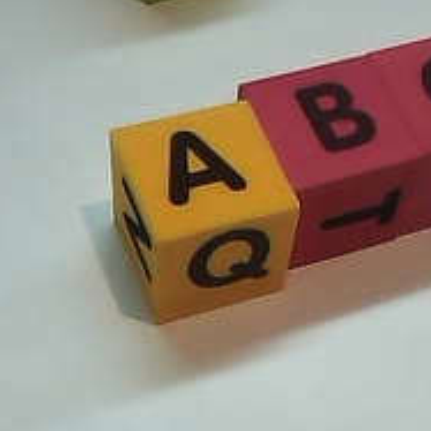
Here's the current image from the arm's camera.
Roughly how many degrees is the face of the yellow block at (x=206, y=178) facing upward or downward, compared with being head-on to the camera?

upward by 38 degrees

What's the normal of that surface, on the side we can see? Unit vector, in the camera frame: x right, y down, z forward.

(0.05, -0.59, -0.81)

